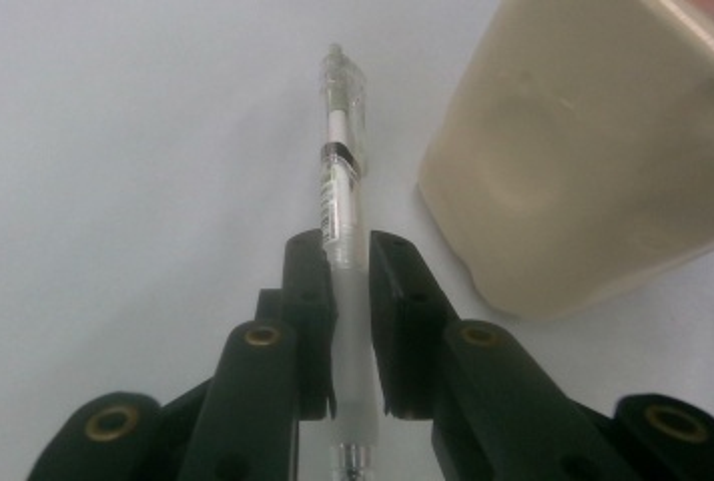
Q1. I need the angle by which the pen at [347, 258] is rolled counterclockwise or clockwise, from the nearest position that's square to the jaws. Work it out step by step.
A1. Ends: upper [337, 44]; lower [358, 480]
Axis, lower to upper (right, down, forward): x=-0.05, y=-0.94, z=0.34
Fingers: x=-0.11, y=-0.30, z=0.95
Result: counterclockwise by 1°

